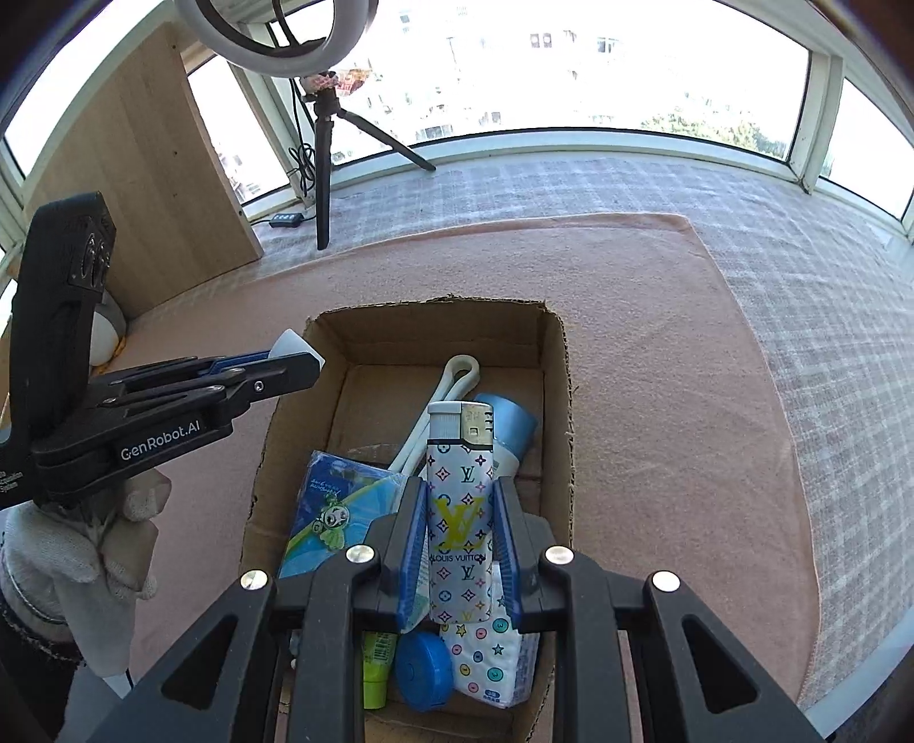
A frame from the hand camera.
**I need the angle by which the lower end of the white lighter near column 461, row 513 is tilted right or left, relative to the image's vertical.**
0°

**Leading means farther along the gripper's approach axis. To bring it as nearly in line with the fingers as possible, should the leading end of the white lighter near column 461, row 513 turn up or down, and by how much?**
turn it down by 68°

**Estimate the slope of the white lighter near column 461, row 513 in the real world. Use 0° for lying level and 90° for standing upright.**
19°

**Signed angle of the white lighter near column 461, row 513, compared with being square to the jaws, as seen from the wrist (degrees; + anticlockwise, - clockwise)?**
0

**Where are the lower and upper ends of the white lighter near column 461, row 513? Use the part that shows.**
column 461, row 624 and column 461, row 400

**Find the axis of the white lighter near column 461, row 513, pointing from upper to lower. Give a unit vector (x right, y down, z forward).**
(0.00, 0.98, -0.20)

